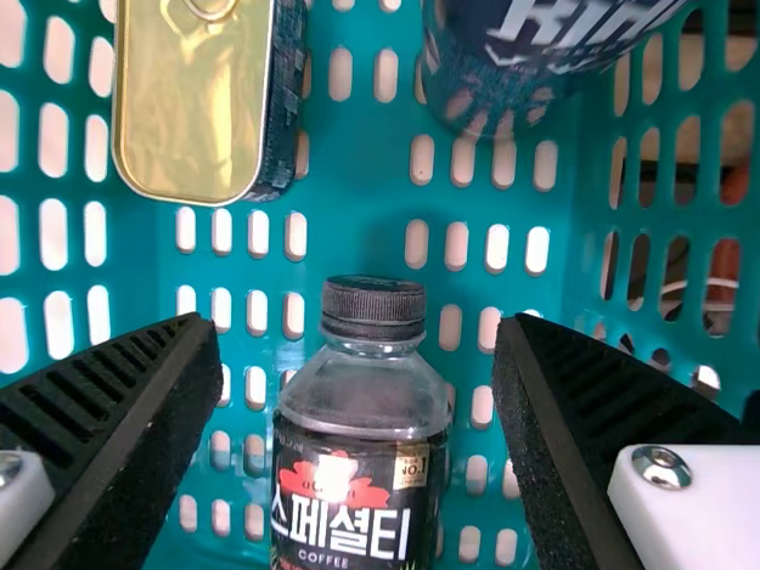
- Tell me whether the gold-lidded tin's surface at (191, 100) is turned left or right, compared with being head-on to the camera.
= left
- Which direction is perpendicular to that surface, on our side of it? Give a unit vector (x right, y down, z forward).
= (-0.12, 0.12, -0.98)
